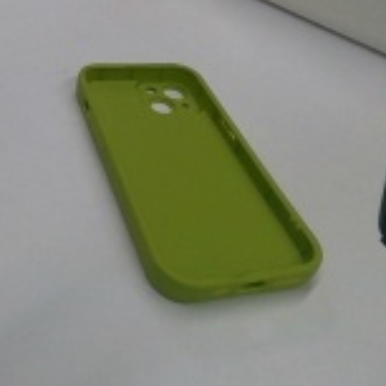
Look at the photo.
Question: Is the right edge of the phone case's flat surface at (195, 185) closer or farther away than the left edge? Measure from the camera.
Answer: farther away

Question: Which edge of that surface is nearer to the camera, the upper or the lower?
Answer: the lower edge

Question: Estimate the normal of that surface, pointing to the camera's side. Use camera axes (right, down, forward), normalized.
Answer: [0.26, -0.70, -0.66]

